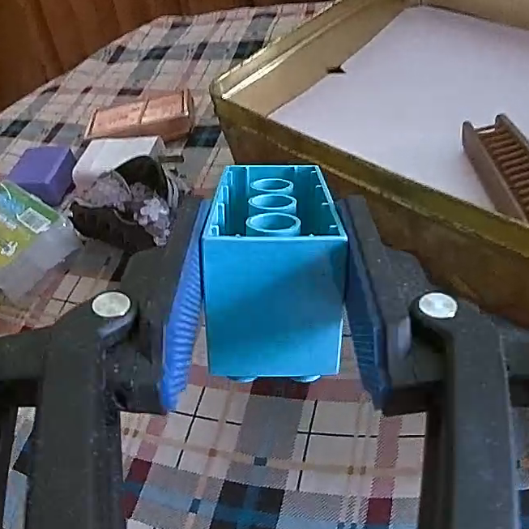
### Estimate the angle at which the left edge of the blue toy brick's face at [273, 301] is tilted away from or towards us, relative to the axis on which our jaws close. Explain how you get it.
Normal (right, down, forward): x=0.03, y=0.48, z=-0.88
Line between the fingertips: x=1.00, y=0.00, z=0.00
Result: Towards us by 2 degrees.

